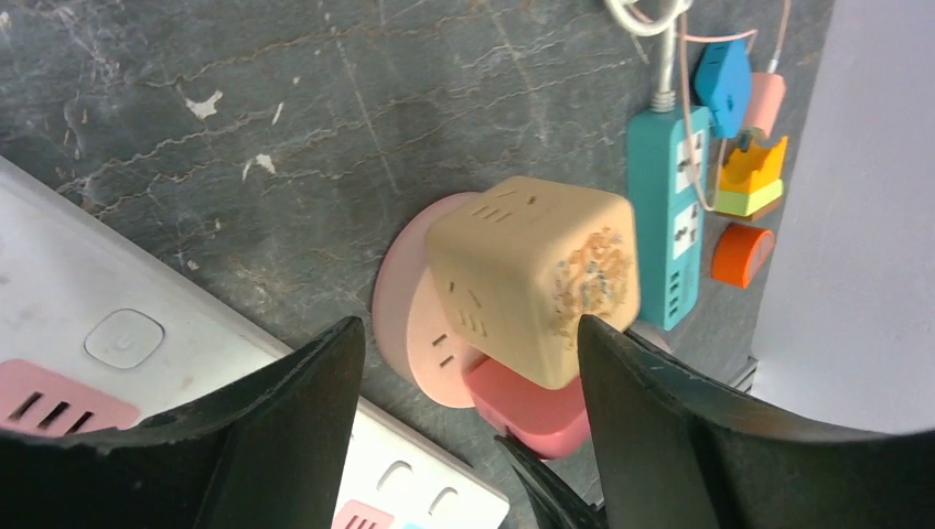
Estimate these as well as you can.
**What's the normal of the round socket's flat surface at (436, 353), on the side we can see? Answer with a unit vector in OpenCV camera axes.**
(0.60, 0.28, -0.75)

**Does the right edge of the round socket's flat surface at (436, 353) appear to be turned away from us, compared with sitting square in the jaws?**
yes

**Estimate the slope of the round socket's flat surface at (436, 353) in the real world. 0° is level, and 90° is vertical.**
3°

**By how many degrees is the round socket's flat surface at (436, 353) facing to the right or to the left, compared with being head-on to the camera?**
to the right by 37°

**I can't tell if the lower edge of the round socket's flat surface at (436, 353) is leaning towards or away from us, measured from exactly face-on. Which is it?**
away from us

